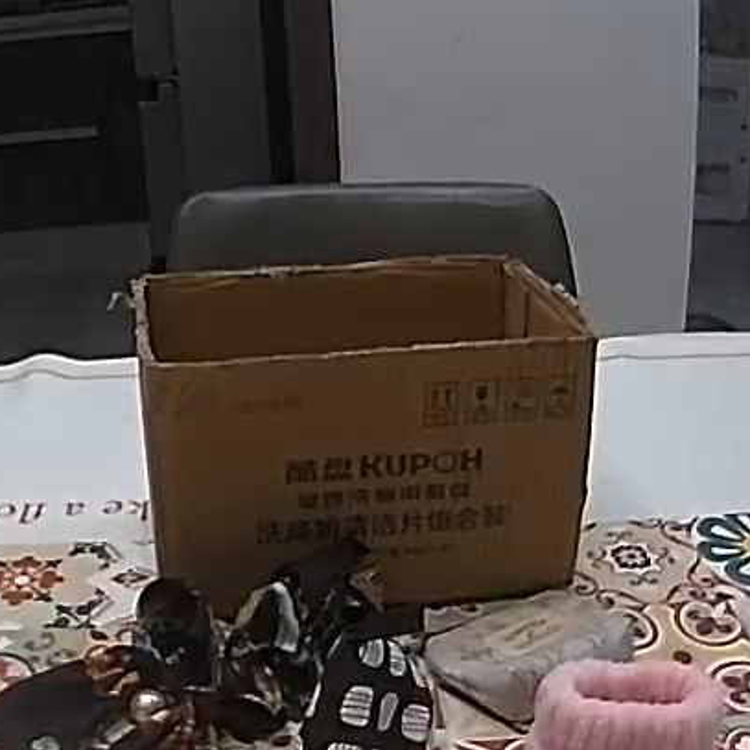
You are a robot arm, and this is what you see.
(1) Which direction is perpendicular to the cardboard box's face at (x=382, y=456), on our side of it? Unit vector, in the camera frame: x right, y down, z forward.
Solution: x=0.19, y=0.39, z=-0.90
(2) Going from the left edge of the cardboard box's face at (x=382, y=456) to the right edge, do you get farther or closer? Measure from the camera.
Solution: Farther
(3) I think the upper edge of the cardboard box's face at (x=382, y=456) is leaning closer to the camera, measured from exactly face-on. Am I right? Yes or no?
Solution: Yes
